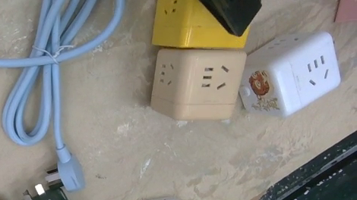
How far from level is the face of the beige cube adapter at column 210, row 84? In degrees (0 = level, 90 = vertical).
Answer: 5°.
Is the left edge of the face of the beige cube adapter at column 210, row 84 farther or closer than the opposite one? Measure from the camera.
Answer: Closer.
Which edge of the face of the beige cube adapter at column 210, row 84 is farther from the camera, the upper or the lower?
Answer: Lower.
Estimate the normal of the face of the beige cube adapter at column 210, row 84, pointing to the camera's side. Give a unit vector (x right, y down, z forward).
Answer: [0.45, 0.19, -0.87]
